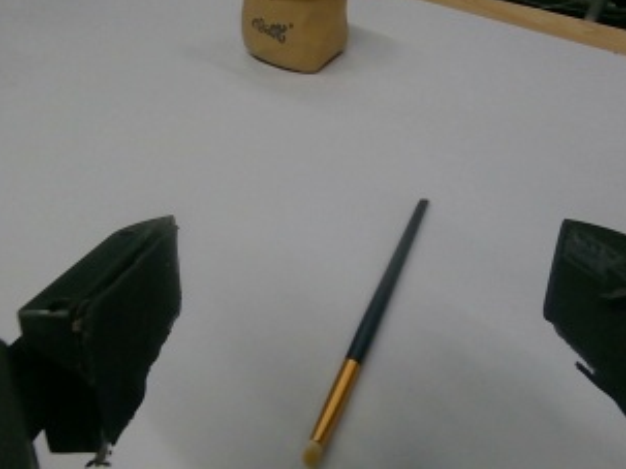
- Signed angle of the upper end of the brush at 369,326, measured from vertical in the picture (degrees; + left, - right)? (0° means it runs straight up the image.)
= -24
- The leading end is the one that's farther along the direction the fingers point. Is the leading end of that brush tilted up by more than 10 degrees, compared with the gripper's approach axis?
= Yep.
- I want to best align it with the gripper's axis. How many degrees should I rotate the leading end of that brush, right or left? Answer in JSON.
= {"turn": "left", "degrees": 28}
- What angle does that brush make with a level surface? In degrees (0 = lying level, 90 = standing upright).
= 3 degrees.
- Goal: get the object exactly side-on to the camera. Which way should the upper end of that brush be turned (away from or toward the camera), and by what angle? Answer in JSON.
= {"turn": "toward", "degrees": 34}
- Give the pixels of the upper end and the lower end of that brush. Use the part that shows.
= 424,198 and 307,467
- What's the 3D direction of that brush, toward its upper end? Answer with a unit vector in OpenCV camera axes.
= [0.43, -0.67, 0.61]
